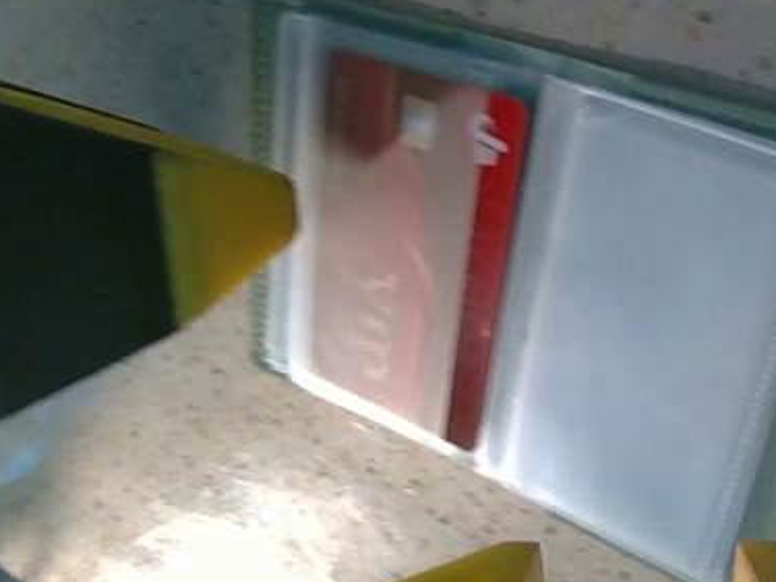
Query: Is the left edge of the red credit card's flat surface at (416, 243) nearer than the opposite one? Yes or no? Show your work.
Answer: Normal (right, down, forward): (-0.68, 0.25, -0.69)
Result: No
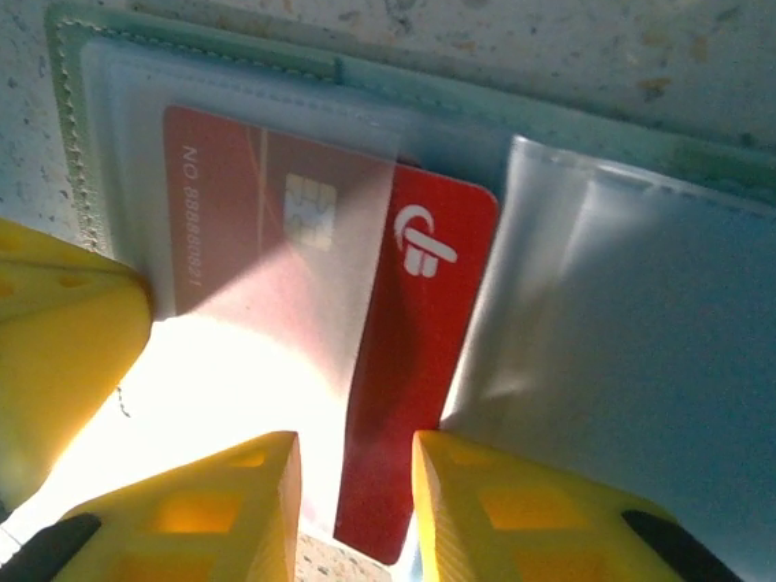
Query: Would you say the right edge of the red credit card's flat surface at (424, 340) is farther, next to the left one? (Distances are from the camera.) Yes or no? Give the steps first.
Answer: Normal (right, down, forward): (-0.39, 0.46, -0.80)
Result: No
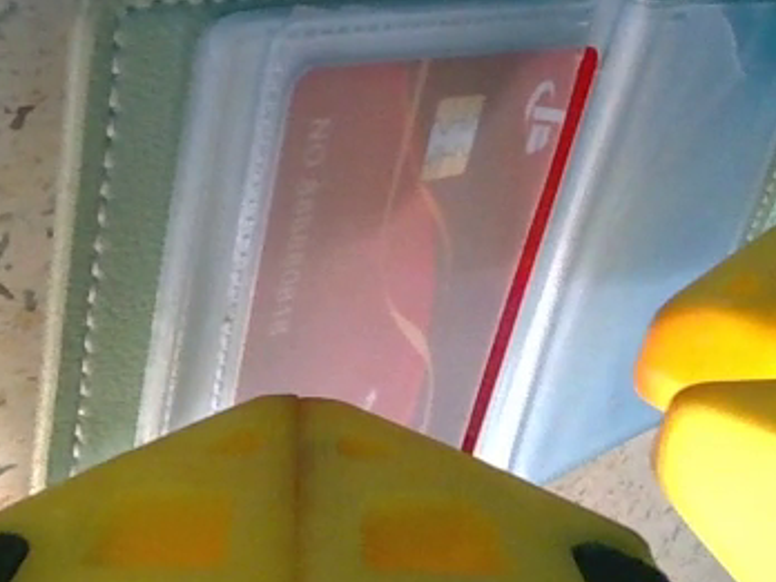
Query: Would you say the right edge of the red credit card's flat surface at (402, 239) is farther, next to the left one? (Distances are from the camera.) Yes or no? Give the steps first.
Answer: Normal (right, down, forward): (0.60, 0.53, -0.60)
Result: Yes
